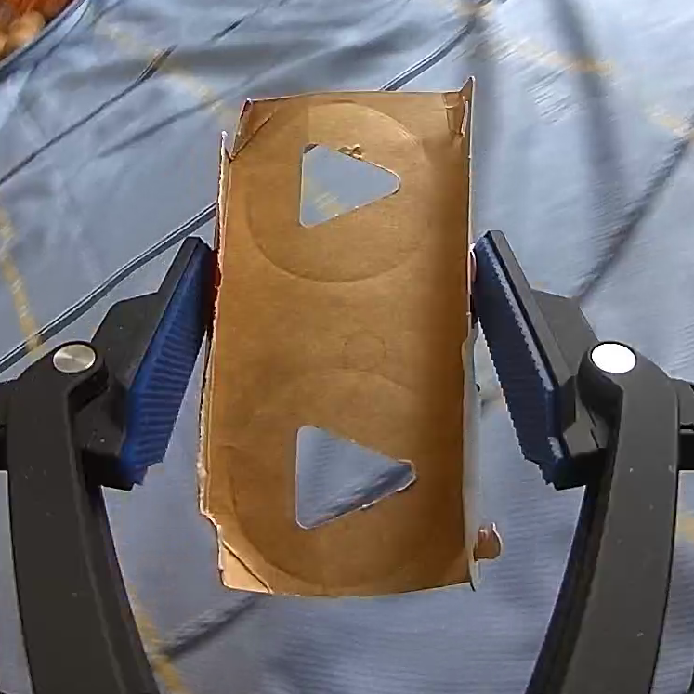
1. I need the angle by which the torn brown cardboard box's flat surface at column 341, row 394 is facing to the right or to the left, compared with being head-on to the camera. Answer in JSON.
{"direction": "left", "degrees": 4}
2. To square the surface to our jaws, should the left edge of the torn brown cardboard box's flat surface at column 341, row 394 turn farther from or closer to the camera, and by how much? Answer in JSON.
{"turn": "closer", "degrees": 4}
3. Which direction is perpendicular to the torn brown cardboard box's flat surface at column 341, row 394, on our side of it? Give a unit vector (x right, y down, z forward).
x=-0.05, y=-0.15, z=-0.99
